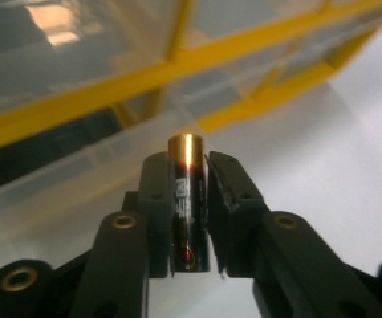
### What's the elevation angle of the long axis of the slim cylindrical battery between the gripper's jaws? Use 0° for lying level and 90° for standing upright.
1 deg

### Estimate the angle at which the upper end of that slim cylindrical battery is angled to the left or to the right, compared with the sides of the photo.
3 deg left

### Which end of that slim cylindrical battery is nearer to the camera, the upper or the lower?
lower

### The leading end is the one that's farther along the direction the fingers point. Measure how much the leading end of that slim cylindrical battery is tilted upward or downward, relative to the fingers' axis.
45 deg up

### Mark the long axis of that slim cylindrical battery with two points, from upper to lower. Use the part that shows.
(184, 134) and (192, 271)

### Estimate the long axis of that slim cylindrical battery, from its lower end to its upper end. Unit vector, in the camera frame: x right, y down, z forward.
x=-0.06, y=-0.89, z=0.46

